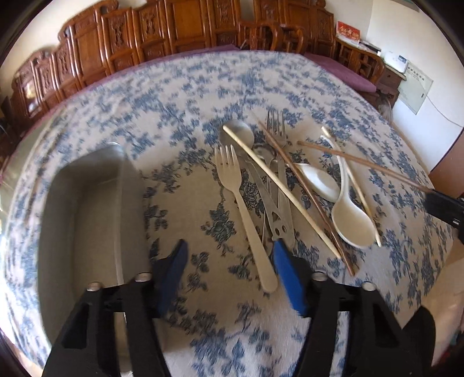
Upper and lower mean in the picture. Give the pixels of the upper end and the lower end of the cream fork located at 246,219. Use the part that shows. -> 218,146 and 273,291
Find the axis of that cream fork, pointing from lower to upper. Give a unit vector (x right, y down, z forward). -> [-0.29, -0.78, 0.55]
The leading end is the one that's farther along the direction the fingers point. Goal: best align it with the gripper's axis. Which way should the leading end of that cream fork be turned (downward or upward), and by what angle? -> Turn it 42° down.
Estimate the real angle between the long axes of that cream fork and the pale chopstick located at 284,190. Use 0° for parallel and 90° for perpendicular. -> 22°.
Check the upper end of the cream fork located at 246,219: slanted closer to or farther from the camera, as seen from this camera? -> Farther.
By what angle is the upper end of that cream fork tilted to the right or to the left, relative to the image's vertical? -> 21° left.
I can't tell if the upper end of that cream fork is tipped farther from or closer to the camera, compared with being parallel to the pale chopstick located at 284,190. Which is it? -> Farther.
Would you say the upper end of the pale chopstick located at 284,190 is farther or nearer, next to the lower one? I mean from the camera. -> Farther.
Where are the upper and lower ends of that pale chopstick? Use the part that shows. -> 223,126 and 340,258
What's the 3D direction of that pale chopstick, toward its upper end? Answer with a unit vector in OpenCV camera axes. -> [-0.60, -0.73, 0.33]
